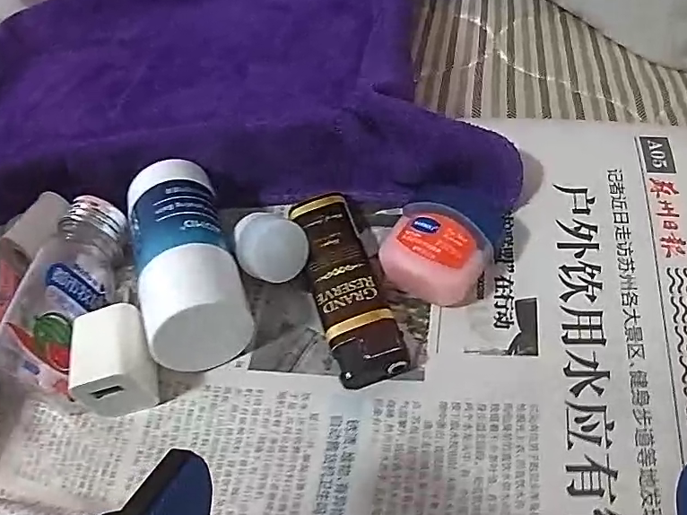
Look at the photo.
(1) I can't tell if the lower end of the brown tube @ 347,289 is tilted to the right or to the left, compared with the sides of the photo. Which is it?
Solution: To the right
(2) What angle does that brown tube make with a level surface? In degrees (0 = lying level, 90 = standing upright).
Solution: 0 degrees
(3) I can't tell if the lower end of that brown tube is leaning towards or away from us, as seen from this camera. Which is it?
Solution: Towards us
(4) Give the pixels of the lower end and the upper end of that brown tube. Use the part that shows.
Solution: 376,383 and 320,196
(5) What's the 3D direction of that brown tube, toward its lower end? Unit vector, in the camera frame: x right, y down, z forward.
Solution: [0.23, 0.75, -0.62]
